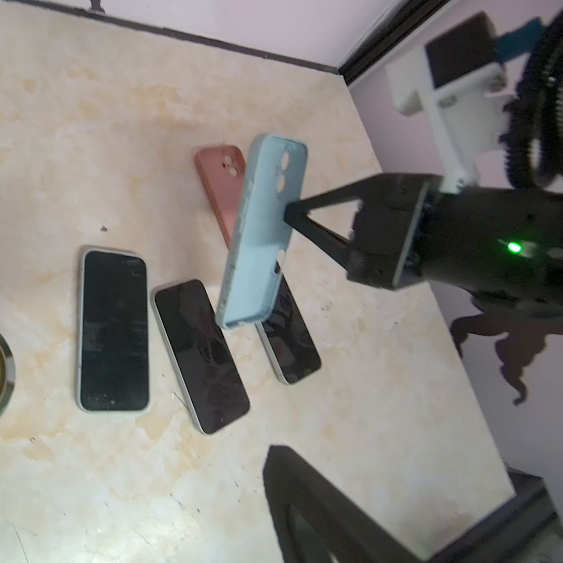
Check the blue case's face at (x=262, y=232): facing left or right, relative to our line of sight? right
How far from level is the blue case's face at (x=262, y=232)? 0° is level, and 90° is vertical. 35°
